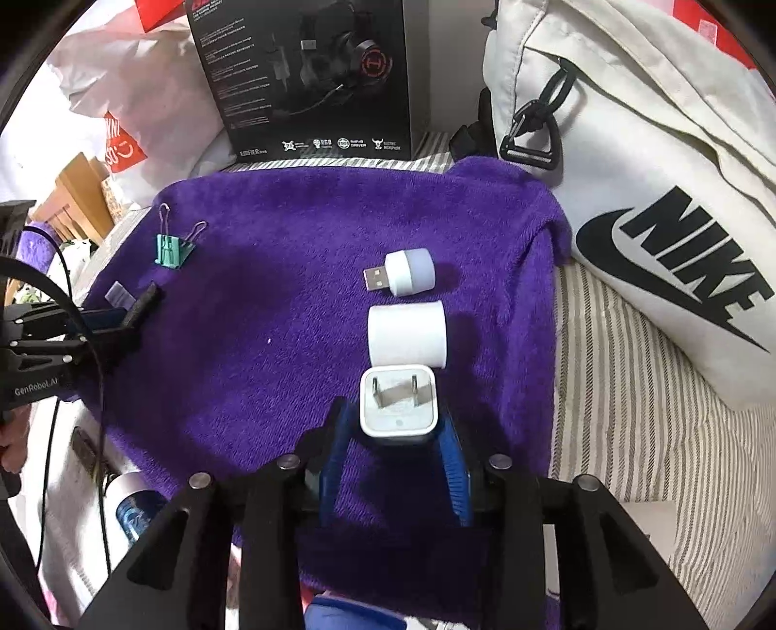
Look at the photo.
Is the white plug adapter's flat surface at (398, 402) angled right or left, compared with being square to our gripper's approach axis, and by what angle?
left by 5°
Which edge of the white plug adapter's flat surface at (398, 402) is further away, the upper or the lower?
the upper edge
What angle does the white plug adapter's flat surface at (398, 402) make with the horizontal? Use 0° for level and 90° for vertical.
1°
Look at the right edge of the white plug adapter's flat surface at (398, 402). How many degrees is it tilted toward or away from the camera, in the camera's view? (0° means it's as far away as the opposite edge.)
toward the camera by 3°
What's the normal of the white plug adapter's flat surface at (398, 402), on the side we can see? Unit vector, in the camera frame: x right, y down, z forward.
x=-0.08, y=-0.52, z=-0.85
